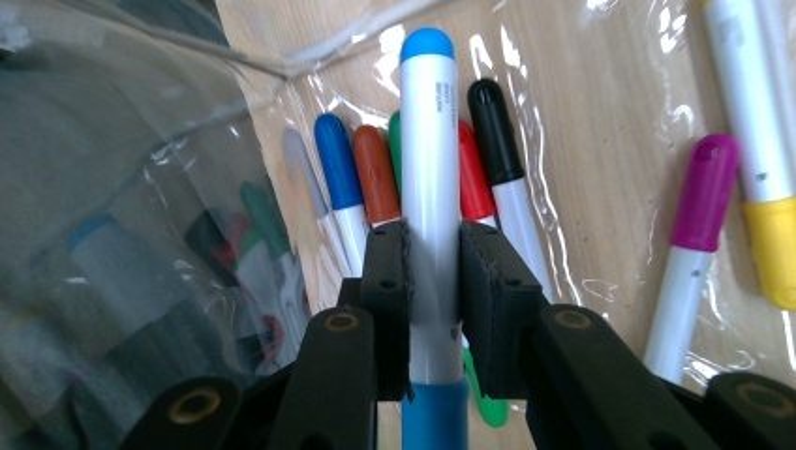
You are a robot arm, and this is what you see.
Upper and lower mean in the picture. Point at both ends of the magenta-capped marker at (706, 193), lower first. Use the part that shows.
(691, 248) and (721, 135)
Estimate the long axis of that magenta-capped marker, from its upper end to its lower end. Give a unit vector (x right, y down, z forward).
x=-0.17, y=0.98, z=0.12
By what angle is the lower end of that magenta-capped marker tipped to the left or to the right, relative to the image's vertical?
Left by 15°.
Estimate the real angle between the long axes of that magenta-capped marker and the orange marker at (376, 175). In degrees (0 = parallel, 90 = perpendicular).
23°.
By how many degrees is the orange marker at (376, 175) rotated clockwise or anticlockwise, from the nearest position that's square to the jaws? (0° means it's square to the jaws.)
Anticlockwise by 14°.
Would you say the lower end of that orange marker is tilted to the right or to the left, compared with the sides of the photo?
Right.
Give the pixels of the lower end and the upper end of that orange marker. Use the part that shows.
(387, 223) and (364, 125)
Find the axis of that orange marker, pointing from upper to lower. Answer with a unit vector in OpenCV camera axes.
x=0.22, y=0.97, z=0.06
